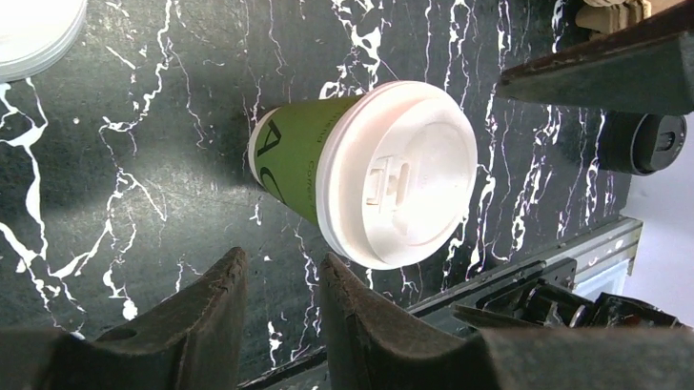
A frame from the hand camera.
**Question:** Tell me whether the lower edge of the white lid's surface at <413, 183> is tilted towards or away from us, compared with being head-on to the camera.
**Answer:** away from us

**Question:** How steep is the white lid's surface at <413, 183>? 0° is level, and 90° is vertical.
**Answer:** 2°

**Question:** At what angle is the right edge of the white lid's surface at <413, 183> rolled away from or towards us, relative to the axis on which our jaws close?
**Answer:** away from us by 32°

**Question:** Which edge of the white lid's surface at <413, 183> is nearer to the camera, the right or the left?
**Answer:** the left edge

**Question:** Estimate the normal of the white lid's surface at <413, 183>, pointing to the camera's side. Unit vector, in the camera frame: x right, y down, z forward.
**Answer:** [0.64, 0.20, -0.74]

